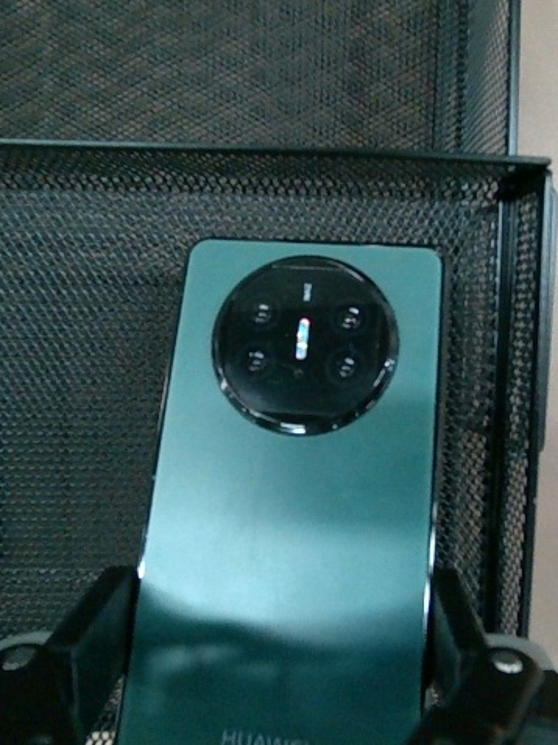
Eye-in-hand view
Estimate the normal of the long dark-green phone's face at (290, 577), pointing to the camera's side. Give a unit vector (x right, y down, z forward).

(-0.09, -0.22, -0.97)

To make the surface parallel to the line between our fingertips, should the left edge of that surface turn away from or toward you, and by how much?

Turn it toward me by 1°

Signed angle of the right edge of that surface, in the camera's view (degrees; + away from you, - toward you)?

-4

